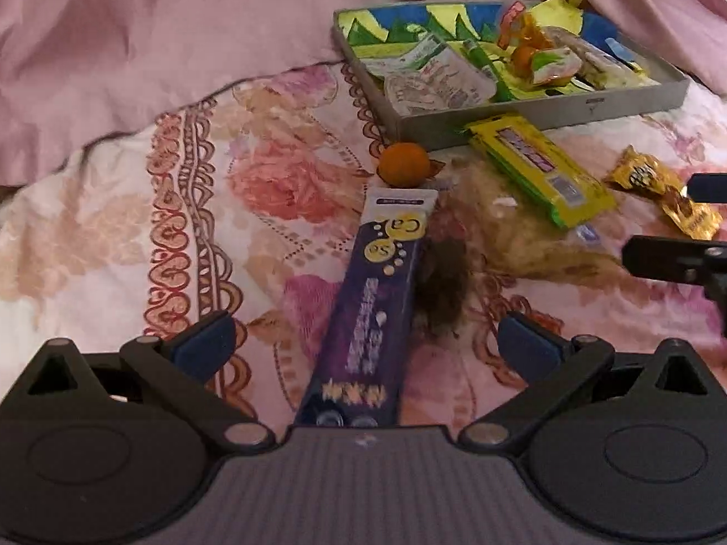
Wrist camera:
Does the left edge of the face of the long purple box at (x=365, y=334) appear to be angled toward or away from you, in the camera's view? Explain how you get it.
Normal (right, down, forward): (-0.15, -0.61, -0.78)
Result: Away.
